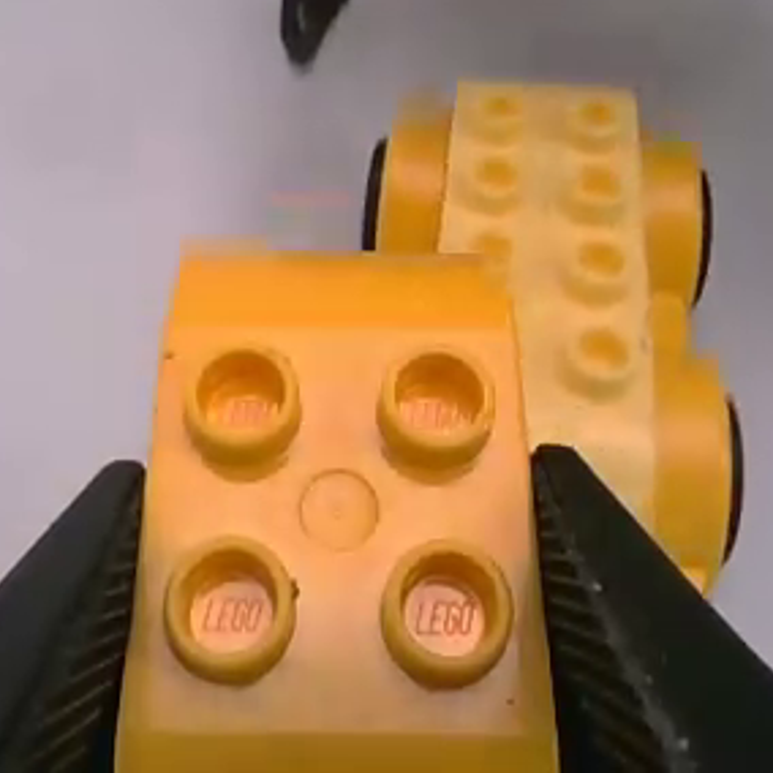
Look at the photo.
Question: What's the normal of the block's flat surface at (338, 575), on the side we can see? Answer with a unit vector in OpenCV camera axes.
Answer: (0.06, -0.38, -0.92)

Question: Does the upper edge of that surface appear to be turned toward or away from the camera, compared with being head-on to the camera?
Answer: Away.

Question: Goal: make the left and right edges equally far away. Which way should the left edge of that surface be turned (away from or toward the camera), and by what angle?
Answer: Turn it 1 deg away from the camera.

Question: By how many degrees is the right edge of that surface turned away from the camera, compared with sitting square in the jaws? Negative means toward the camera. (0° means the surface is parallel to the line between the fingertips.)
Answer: 1

